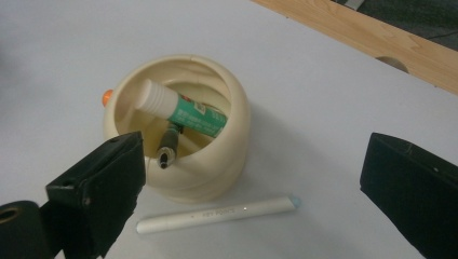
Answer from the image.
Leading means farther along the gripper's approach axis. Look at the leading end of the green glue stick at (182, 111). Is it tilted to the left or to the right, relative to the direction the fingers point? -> To the right
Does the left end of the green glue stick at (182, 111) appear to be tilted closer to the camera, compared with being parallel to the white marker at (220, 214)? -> Yep
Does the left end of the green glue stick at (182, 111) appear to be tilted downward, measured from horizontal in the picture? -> Nope
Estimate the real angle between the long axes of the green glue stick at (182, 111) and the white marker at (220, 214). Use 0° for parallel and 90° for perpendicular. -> 47 deg
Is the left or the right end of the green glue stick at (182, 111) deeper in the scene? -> The right end
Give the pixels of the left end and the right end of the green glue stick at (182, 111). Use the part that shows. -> (138, 92) and (223, 128)
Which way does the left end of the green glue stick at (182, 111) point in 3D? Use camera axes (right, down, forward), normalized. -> x=-0.71, y=-0.31, z=-0.64
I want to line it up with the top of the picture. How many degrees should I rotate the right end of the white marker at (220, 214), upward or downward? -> Turn it 9 deg downward
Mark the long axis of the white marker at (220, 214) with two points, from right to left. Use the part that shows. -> (300, 202) and (136, 227)
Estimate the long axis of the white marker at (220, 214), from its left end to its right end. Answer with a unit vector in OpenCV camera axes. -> x=0.99, y=-0.14, z=0.04
